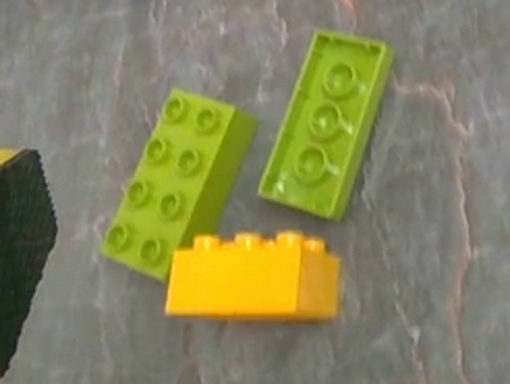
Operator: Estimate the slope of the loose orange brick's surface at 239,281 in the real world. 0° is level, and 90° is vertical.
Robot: 3 degrees
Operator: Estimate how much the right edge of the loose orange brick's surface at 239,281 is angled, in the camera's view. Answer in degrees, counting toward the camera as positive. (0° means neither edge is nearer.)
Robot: 30
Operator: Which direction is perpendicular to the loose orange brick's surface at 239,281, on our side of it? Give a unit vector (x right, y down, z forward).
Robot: (-0.49, -0.14, -0.86)
